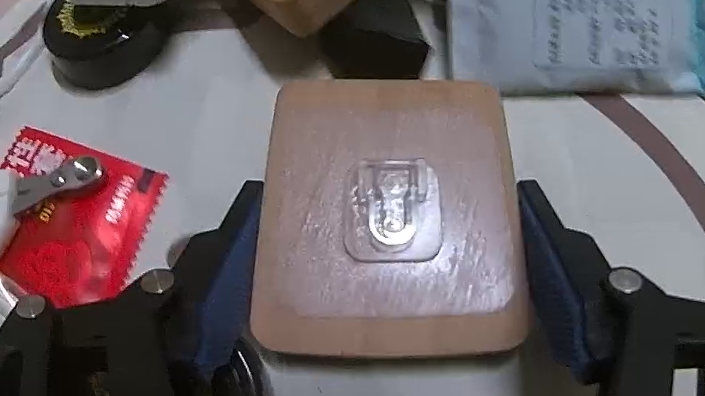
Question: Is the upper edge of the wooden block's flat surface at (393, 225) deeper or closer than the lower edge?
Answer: Deeper.

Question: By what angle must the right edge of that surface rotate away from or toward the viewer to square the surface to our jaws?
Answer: 0 deg.

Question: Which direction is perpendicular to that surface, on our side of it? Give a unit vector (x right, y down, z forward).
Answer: (-0.05, -0.32, -0.95)

